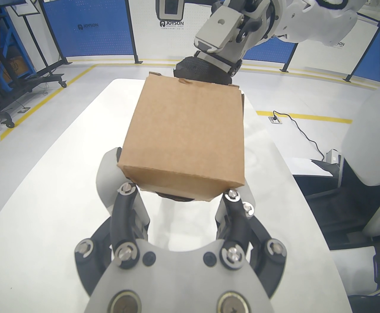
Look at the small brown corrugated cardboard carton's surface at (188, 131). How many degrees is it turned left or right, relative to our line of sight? Right by 6 degrees
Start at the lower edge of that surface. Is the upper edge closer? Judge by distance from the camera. No
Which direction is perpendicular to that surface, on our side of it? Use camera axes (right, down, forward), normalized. (0.10, -0.46, -0.88)
